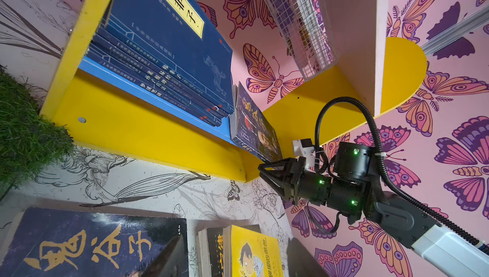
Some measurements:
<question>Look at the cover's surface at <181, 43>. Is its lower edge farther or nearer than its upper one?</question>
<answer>nearer</answer>
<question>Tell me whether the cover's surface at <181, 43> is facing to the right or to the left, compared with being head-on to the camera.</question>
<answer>right</answer>
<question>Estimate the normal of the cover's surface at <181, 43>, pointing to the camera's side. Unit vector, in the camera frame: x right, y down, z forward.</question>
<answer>x=0.83, y=-0.26, z=-0.49</answer>
